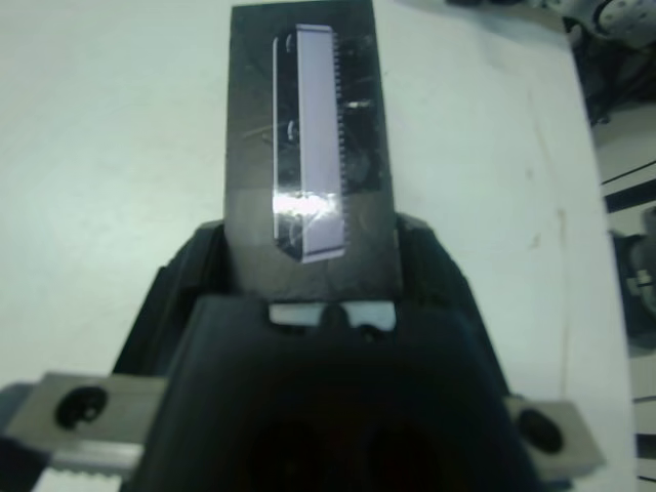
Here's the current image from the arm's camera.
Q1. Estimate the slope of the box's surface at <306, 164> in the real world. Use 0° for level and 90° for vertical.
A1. 15 degrees

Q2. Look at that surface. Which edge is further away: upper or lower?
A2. the upper edge

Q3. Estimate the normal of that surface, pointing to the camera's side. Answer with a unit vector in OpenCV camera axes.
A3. [0.00, -0.22, -0.98]

